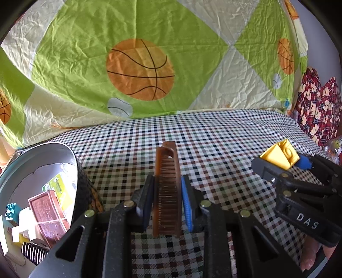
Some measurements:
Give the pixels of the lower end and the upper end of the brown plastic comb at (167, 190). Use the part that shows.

(168, 237) and (167, 141)

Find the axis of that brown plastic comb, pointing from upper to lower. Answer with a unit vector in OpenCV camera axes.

[0.02, 0.79, -0.61]

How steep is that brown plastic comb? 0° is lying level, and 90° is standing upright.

17 degrees

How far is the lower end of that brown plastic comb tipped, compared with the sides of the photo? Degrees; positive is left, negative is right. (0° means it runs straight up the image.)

0

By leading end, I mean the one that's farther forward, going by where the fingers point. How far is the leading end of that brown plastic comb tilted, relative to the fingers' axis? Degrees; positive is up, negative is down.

40

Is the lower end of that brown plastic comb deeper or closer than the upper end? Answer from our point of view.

closer

